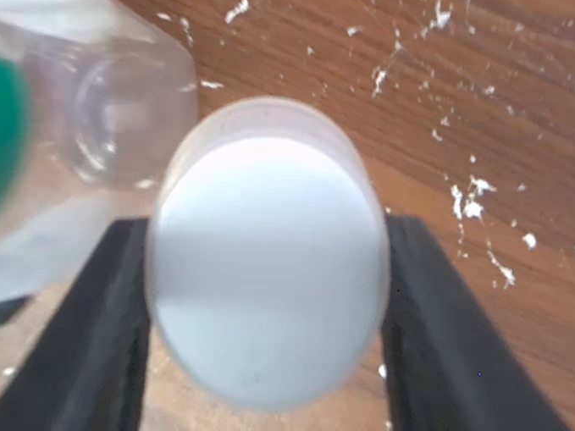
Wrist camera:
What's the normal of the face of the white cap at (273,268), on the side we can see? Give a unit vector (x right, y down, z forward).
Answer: [0.07, 0.39, -0.92]
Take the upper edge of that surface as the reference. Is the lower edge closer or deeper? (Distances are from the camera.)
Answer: Deeper.
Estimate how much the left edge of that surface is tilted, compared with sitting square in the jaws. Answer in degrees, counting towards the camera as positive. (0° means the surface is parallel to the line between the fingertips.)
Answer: 0
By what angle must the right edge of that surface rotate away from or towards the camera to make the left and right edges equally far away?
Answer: Turn it 3 degrees towards the camera.
